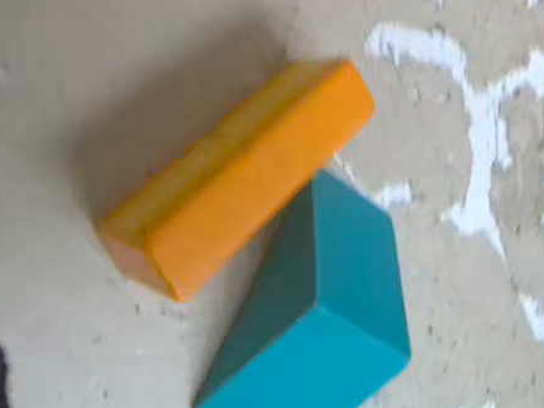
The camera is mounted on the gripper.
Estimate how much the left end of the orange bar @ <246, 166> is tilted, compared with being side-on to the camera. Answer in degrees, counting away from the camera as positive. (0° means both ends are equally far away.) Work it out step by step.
Ends: left <122, 278>; right <357, 66>
Axis, right to left (right, down, forward): (-0.72, 0.62, -0.32)
Result: -19
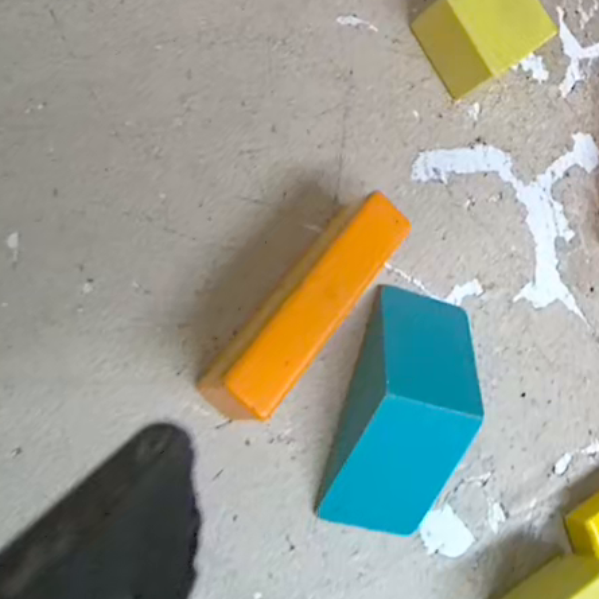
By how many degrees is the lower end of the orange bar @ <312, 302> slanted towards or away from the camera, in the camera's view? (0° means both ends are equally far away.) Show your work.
Ends: lower <221, 412>; upper <393, 203>
Axis, upper to lower (right, down, forward): (-0.64, 0.73, -0.24)
Result: Towards by 14°
